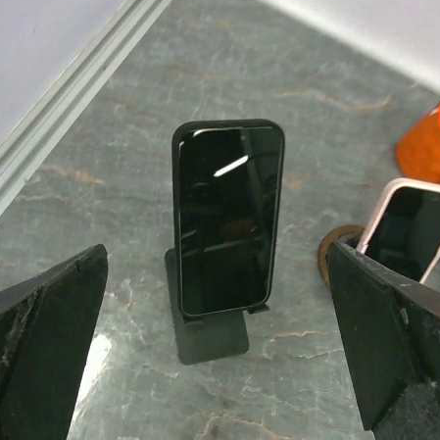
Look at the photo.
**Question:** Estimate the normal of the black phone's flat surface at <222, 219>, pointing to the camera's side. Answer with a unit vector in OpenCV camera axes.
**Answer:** [0.27, 0.44, -0.86]

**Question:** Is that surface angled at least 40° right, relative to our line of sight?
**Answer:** No.

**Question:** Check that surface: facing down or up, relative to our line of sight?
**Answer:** Down.

